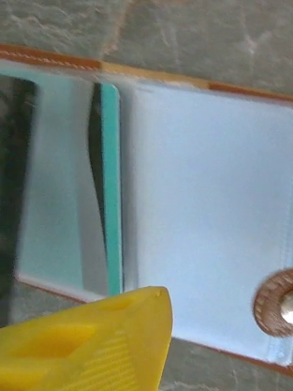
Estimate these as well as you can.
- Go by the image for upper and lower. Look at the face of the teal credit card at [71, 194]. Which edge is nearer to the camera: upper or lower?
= Upper
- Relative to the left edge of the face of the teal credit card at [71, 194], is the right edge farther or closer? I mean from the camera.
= Closer
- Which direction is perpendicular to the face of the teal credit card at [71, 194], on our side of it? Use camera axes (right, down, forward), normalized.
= [-0.62, 0.30, -0.73]
